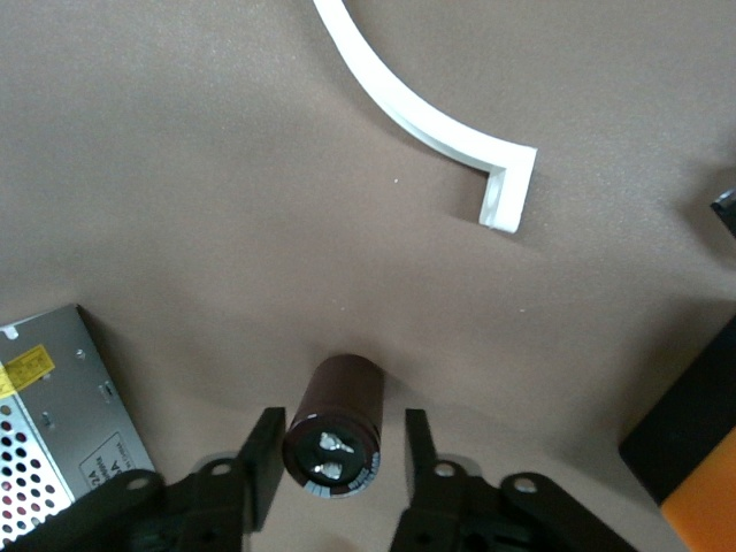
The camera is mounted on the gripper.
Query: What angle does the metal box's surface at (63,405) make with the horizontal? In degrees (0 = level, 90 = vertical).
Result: 90 degrees
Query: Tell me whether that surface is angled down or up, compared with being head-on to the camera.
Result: up
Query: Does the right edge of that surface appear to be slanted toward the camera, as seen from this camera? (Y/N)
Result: N
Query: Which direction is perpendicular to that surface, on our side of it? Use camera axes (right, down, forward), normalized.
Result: [0.94, -0.30, -0.16]
